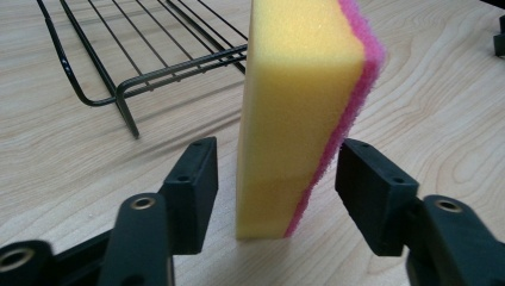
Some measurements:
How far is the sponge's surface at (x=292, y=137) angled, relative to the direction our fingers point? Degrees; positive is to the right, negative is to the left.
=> -3
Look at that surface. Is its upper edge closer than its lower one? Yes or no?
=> yes
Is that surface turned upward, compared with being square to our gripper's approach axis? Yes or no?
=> no
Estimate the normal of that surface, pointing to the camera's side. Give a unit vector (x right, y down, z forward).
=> x=-0.05, y=0.74, z=-0.68
